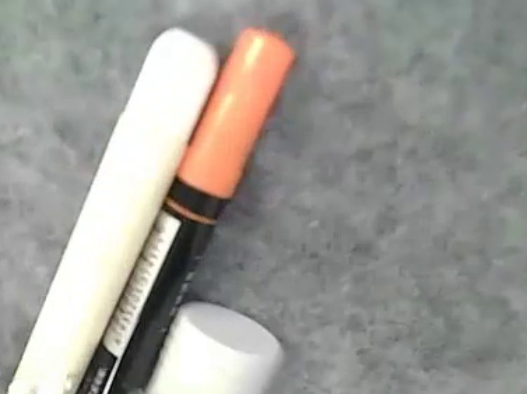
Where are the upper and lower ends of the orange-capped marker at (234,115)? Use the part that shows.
(272,31) and (199,192)
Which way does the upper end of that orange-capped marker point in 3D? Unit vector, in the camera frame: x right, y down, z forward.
[0.44, -0.90, -0.05]
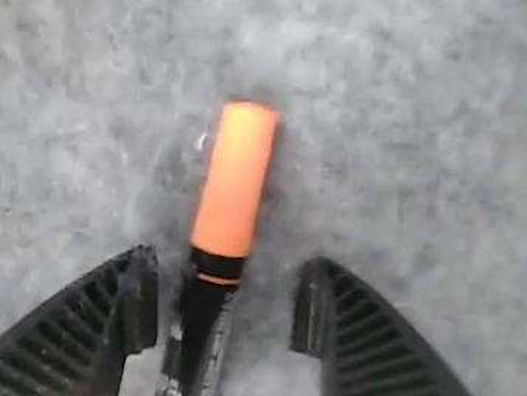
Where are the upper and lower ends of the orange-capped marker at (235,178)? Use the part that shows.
(253,101) and (217,255)
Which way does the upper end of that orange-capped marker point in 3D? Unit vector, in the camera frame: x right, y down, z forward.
[0.23, -0.96, -0.15]
